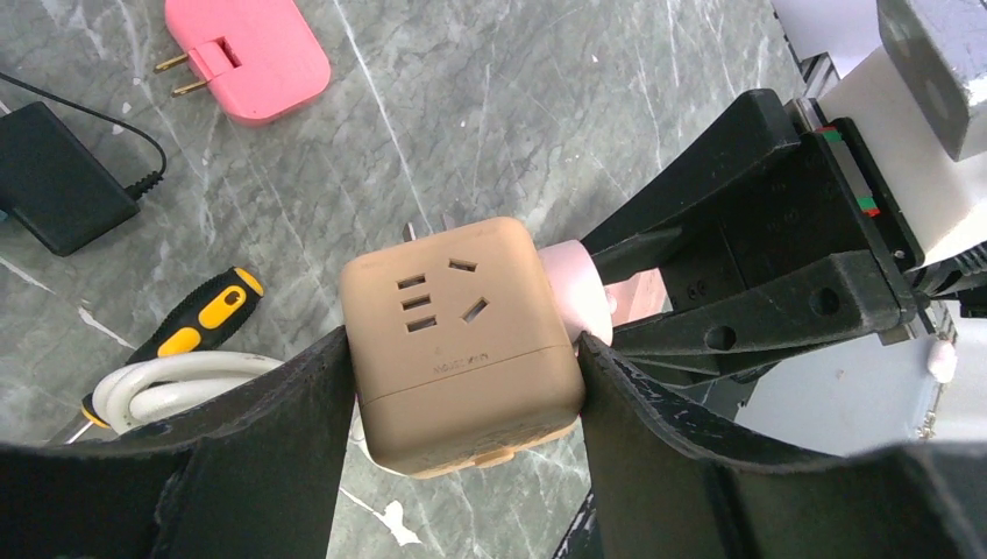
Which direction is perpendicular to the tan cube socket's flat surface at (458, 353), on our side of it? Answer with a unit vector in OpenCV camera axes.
(-0.06, -0.39, -0.92)
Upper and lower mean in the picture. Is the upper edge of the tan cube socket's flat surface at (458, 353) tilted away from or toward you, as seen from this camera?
Away from me.
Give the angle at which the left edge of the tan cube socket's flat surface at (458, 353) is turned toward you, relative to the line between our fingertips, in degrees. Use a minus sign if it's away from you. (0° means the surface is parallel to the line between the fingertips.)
-4
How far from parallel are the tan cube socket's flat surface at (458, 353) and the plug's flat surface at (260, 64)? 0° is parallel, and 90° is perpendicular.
42 deg.
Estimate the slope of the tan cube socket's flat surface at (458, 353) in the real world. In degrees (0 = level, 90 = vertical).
42 deg.
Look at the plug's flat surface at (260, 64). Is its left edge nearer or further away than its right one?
Nearer.
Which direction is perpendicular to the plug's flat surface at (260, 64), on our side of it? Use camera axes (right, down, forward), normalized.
(0.53, 0.00, -0.85)
